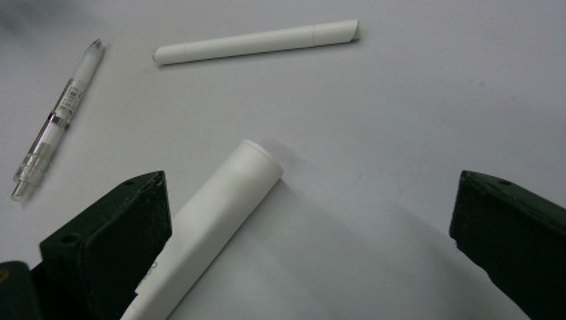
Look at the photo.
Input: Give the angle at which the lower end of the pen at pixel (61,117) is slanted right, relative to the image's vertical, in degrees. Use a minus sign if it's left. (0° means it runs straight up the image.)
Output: -29
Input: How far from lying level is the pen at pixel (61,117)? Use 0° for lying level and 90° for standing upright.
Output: 0 degrees
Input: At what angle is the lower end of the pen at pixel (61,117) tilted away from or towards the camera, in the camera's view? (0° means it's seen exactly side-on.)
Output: towards the camera by 34 degrees
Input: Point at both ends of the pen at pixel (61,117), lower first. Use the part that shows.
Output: (14,200) and (102,41)
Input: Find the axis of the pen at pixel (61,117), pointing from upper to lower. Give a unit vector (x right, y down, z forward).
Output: (0.00, 0.84, -0.54)
